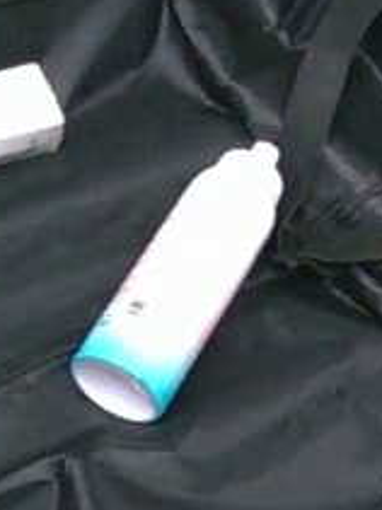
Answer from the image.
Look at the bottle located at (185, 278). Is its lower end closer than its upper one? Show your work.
Ends: lower (106, 410); upper (268, 142)
Axis, upper to lower (right, down, forward): (-0.41, 0.66, -0.62)
Result: Yep
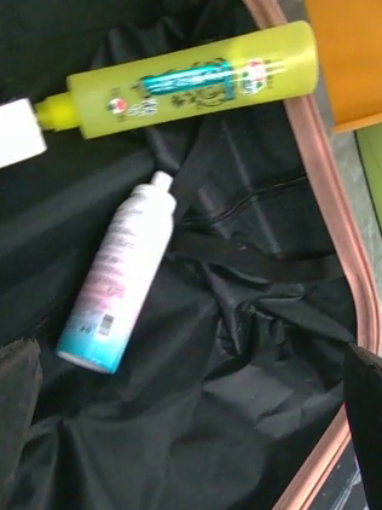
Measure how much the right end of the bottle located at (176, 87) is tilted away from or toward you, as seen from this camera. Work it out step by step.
Ends: right (317, 56); left (37, 118)
Axis, left to right (right, down, forward): (0.97, -0.23, 0.04)
Result: 5° away
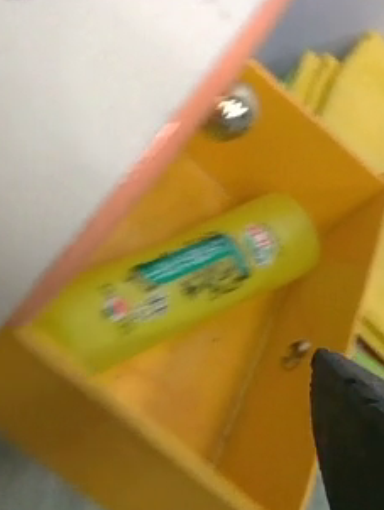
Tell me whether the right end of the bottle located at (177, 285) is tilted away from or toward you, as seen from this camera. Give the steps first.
Ends: right (312, 222); left (45, 346)
Axis, left to right (right, down, forward): (0.68, -0.30, 0.67)
Result: Away
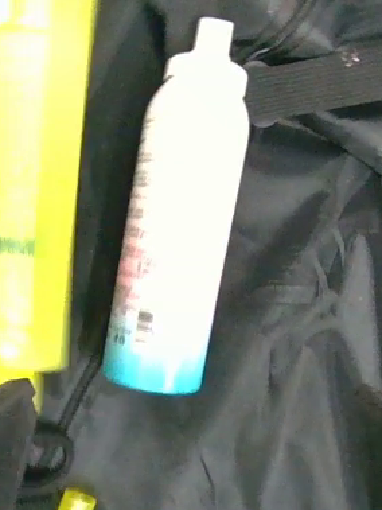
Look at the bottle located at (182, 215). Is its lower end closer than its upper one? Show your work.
Ends: lower (153, 392); upper (215, 19)
Axis, upper to lower (right, down, forward): (-0.17, 0.98, -0.07)
Result: Yep
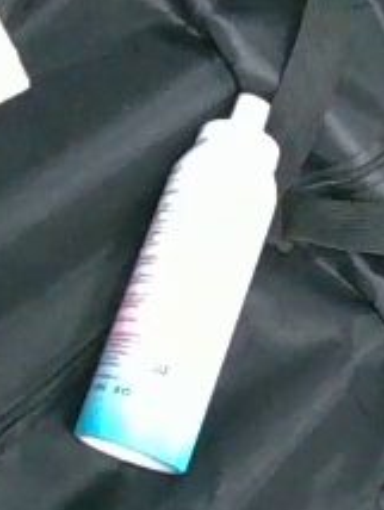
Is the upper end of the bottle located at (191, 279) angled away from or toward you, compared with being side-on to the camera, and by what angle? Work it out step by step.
Ends: upper (256, 96); lower (126, 461)
Axis, lower to upper (right, down, forward): (0.31, -0.87, 0.39)
Result: 23° away
